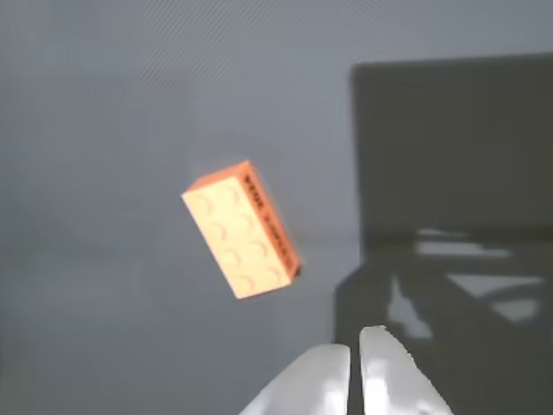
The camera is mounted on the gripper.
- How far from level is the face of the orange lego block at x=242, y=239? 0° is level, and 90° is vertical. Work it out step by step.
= Normal (right, down, forward): [-0.30, 0.42, -0.86]
Up: [-0.29, 0.43, -0.86]
Result: 1 deg
